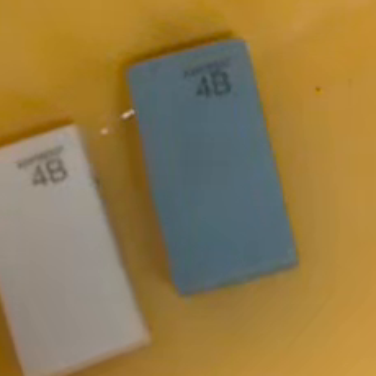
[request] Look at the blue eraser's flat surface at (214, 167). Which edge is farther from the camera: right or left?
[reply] Left.
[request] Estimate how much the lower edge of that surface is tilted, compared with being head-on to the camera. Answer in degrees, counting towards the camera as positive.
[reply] 7
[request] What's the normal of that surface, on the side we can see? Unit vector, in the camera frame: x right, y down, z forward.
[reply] [-0.20, -0.11, -0.97]
